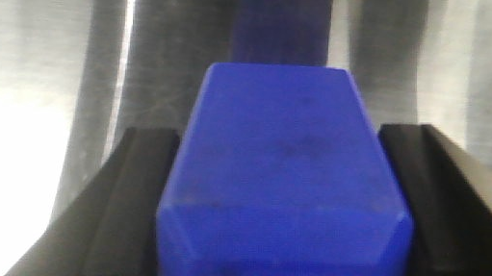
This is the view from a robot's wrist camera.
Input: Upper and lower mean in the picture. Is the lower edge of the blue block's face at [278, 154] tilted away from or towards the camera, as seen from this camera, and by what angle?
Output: 53° towards
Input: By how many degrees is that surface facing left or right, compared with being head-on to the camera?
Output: 3° right
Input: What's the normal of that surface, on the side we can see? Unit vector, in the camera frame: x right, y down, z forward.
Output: (0.00, -0.82, -0.57)
